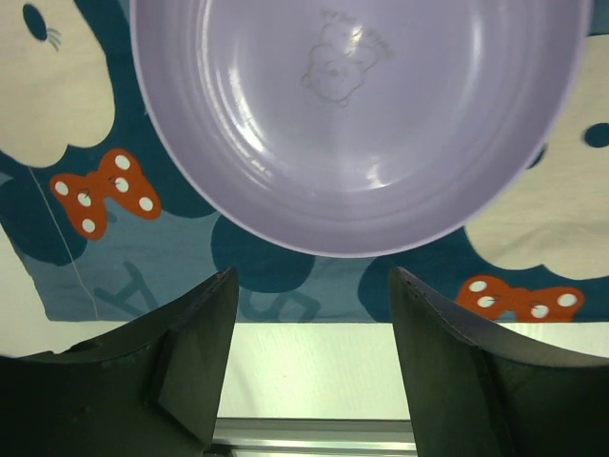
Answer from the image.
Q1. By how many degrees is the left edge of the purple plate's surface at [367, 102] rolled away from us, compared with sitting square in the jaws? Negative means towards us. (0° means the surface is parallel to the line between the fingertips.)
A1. 9

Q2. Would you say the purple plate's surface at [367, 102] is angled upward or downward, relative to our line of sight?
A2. down

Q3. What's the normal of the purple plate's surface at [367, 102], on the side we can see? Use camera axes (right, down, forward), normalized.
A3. (-0.18, 0.46, -0.87)

